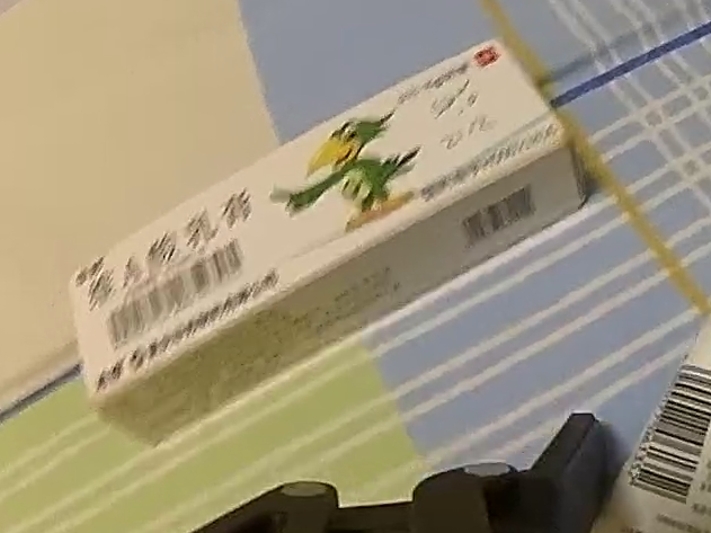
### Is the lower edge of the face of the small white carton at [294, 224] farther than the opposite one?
no

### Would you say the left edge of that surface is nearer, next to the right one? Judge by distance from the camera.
no

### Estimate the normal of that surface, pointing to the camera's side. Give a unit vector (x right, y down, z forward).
(-0.34, -0.47, -0.81)

